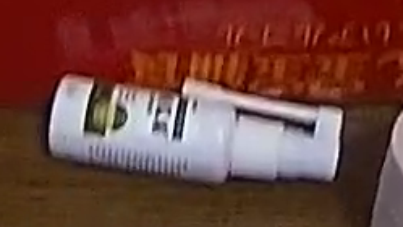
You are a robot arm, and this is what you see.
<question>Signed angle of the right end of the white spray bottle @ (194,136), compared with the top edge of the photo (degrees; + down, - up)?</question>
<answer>5</answer>
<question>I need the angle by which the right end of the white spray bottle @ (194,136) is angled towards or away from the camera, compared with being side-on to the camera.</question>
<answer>5 deg away.</answer>
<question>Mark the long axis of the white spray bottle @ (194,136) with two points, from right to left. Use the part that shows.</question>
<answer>(342,145) and (46,121)</answer>
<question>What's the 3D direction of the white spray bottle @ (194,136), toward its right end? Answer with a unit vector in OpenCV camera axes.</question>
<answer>(0.99, 0.08, 0.09)</answer>
